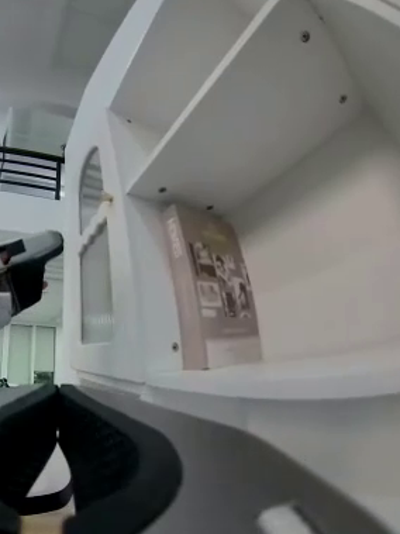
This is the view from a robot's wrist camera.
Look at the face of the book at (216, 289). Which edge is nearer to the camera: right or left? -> The left edge
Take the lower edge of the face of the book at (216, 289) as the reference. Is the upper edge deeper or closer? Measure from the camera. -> Deeper
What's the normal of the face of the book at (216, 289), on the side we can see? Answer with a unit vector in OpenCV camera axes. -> x=0.72, y=-0.37, z=-0.59
